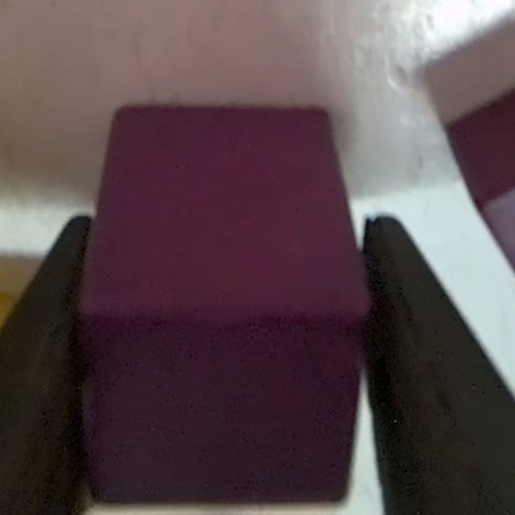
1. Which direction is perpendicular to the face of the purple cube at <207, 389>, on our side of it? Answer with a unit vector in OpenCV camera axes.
x=0.06, y=0.68, z=-0.73
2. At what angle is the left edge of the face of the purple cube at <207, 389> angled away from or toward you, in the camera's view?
0 degrees
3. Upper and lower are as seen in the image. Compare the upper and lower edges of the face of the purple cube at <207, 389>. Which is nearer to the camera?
Upper
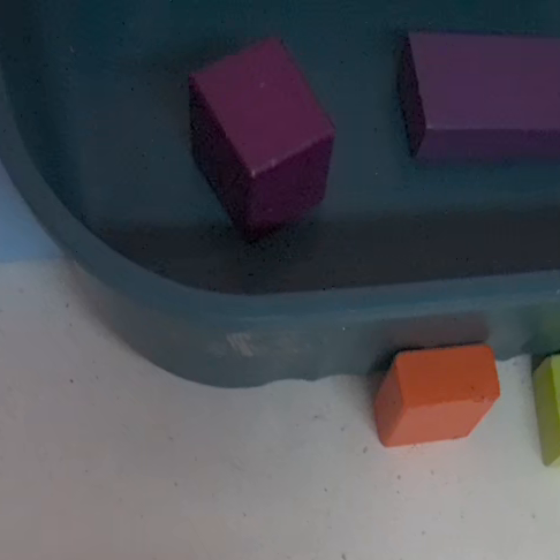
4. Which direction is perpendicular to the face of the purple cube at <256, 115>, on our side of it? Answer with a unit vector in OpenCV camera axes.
x=0.07, y=-0.48, z=-0.87
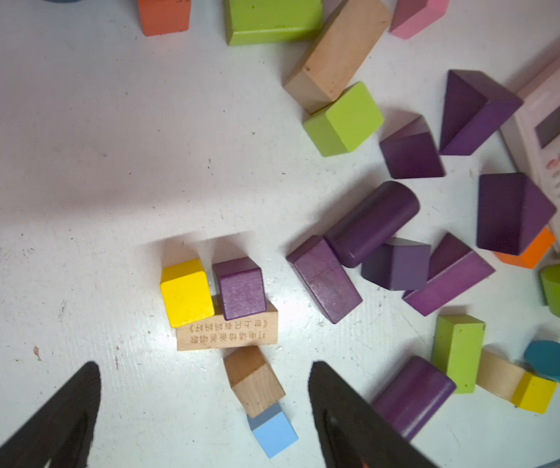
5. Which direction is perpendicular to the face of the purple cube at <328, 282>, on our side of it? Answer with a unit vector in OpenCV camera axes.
x=0.37, y=0.17, z=-0.91
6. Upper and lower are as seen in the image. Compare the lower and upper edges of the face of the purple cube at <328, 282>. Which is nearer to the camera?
Upper
